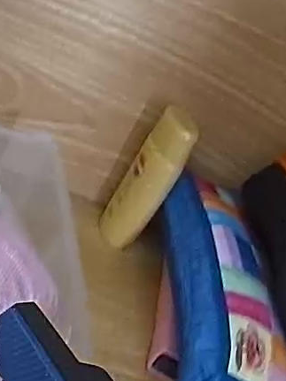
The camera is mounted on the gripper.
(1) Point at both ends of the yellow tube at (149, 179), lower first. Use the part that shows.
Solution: (108, 245) and (185, 112)
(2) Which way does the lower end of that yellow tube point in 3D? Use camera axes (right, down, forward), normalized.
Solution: (-0.48, 0.77, 0.43)
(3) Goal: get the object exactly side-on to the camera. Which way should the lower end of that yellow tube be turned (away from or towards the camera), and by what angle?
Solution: turn it 24° towards the camera
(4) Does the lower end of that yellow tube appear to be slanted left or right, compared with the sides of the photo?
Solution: left
